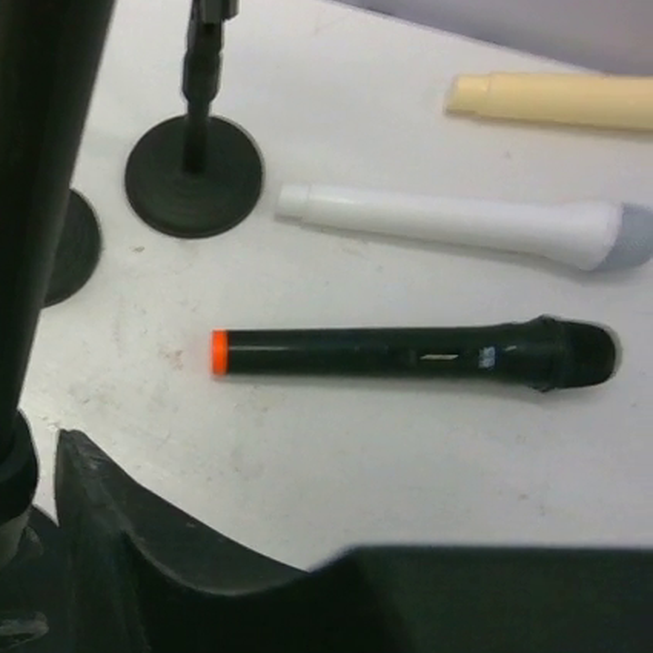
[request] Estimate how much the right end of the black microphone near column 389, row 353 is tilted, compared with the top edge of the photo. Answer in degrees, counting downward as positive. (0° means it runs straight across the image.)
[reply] 0
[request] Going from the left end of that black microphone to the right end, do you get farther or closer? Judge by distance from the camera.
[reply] farther
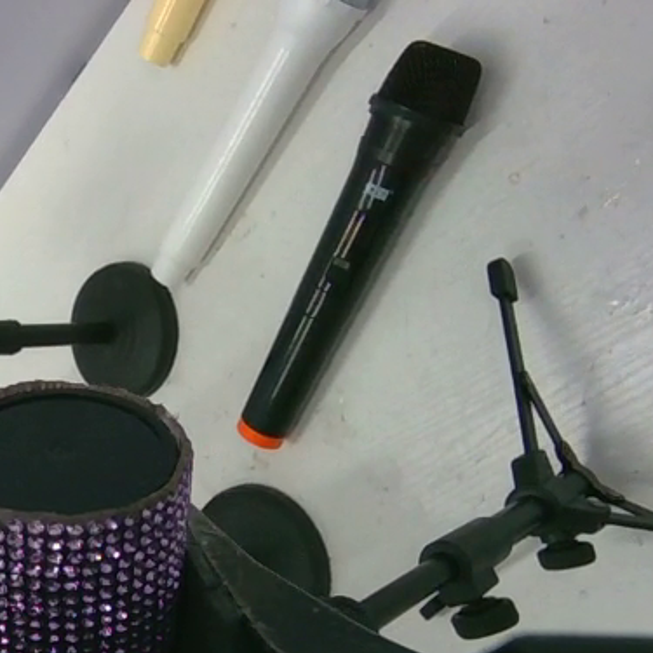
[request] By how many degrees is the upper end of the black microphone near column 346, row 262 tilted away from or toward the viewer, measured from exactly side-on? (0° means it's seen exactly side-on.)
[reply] toward by 18 degrees
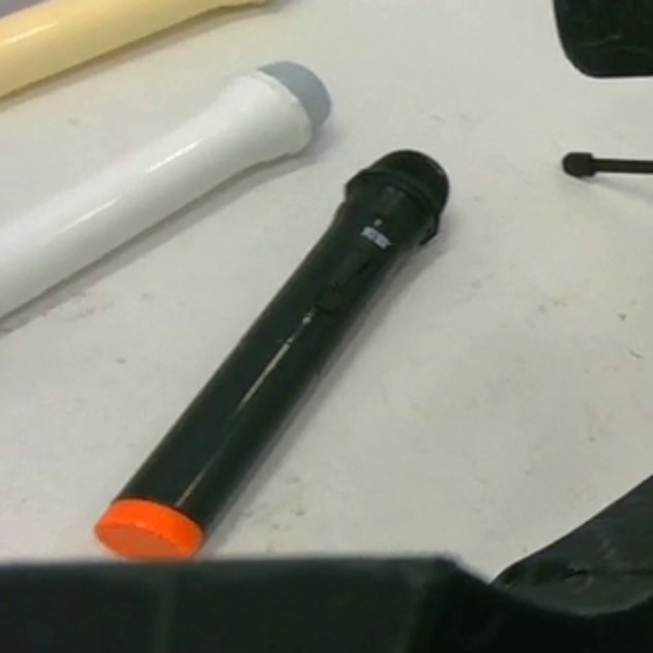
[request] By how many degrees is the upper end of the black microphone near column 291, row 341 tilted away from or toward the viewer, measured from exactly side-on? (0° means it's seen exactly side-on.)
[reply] away by 33 degrees
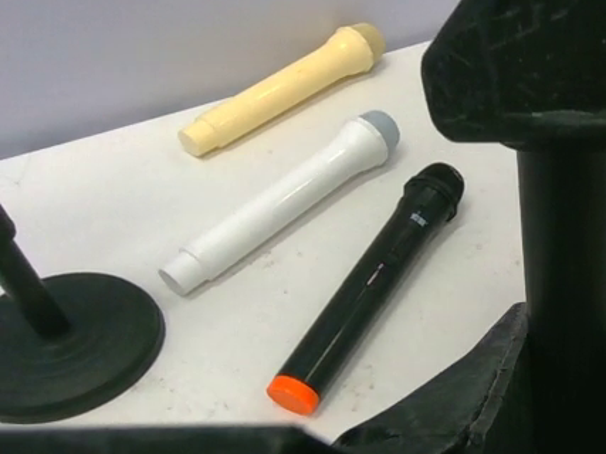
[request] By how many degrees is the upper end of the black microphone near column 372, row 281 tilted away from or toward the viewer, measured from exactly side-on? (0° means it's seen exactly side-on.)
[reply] away by 30 degrees
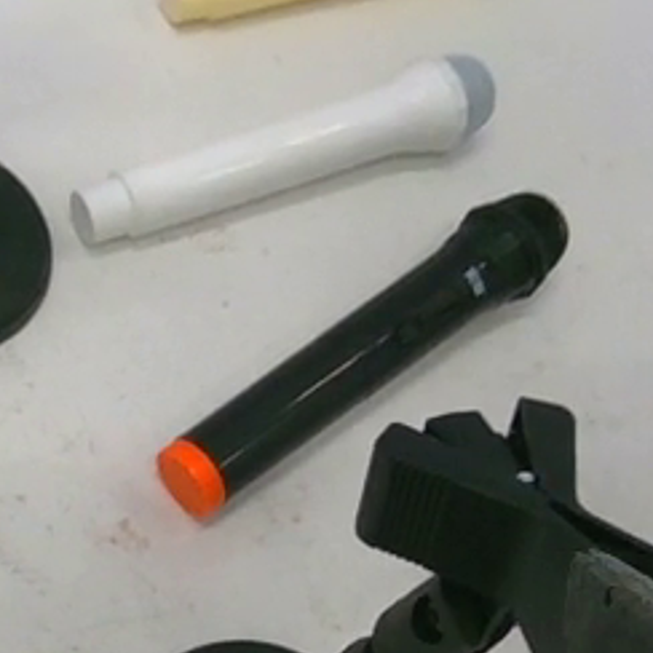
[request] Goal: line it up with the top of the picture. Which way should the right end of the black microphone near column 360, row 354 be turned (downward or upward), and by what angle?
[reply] turn it down by 36 degrees
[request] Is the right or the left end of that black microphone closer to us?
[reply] left
